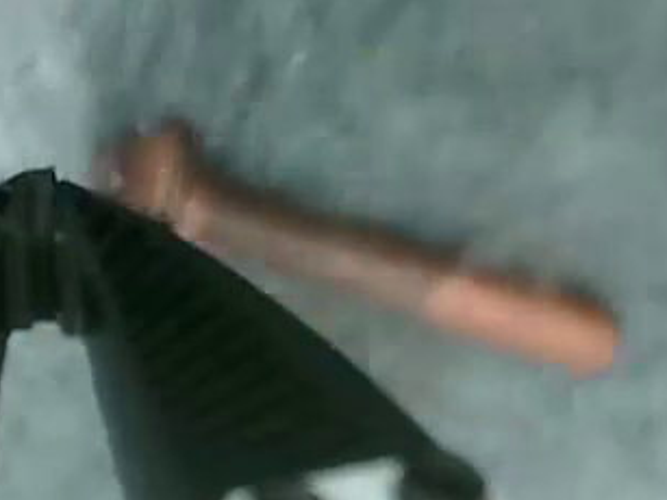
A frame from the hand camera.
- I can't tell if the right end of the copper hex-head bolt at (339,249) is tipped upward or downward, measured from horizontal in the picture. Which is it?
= down
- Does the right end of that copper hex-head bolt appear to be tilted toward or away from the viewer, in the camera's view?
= away
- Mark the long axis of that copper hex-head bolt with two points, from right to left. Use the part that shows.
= (614,358) and (102,156)
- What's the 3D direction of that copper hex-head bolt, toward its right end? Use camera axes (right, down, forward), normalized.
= (0.90, 0.33, 0.29)
